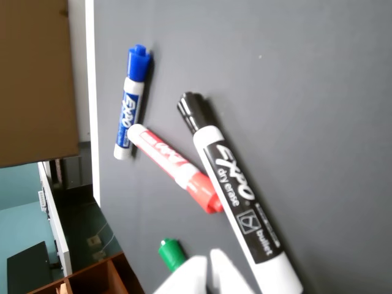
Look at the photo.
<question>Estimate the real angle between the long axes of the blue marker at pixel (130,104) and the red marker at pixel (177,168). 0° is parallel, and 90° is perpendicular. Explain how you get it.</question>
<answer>Ends: upper (142,45); lower (119,159)
Axis, lower to upper (right, down, forward): (0.36, -0.74, -0.57)
Other ends: right (224,208); left (130,127)
Other axis, left to right: (0.59, 0.39, -0.70)
Result: 71 deg</answer>
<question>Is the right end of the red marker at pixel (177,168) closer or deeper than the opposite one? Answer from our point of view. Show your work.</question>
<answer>Ends: right (224,208); left (130,127)
Axis, left to right (right, down, forward): (0.59, 0.39, -0.70)
Result: closer</answer>
